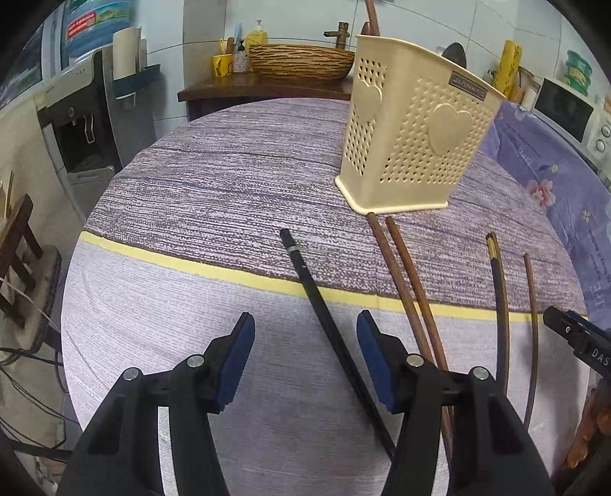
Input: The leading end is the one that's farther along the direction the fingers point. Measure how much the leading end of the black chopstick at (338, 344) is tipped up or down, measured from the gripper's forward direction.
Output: 40° up
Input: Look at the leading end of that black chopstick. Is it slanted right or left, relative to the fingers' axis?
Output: left
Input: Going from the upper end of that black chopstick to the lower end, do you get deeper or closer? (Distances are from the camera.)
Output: closer
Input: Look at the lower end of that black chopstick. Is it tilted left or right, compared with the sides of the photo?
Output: right
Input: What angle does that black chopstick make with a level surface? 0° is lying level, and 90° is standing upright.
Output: 1°
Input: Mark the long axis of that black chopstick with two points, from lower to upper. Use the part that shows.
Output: (394, 456) and (282, 228)
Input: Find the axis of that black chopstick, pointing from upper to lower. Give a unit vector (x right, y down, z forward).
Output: x=0.38, y=0.74, z=-0.55
